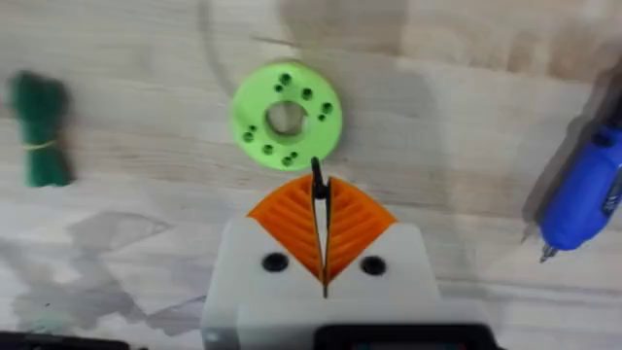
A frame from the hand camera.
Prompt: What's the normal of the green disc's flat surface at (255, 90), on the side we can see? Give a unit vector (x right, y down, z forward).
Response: [0.00, 0.51, -0.86]

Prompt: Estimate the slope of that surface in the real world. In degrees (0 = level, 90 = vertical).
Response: 0°

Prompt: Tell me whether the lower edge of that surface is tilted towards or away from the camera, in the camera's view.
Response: Away

